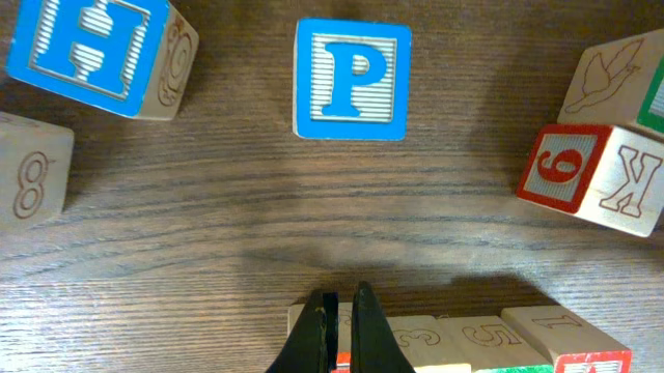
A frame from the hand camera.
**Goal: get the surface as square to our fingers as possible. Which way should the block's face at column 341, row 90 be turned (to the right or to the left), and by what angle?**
turn it left by 9°

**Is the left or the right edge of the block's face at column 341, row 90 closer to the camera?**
left

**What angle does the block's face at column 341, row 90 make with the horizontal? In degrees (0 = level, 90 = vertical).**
1°

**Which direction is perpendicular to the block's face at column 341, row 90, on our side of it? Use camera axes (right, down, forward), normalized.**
(0.15, 0.18, -0.97)

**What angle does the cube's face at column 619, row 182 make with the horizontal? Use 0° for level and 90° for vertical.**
1°

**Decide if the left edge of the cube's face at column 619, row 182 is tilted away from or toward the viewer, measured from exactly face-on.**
toward

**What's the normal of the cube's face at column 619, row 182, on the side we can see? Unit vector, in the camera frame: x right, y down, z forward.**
(0.13, 0.18, -0.97)

